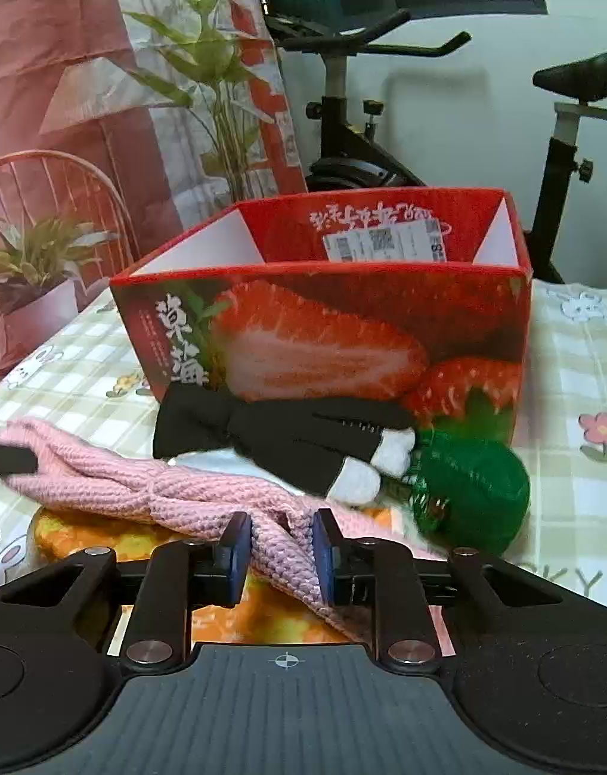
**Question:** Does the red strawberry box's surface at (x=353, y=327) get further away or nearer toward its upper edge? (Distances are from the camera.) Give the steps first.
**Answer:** Normal (right, down, forward): x=-0.37, y=0.58, z=-0.73
Result: nearer

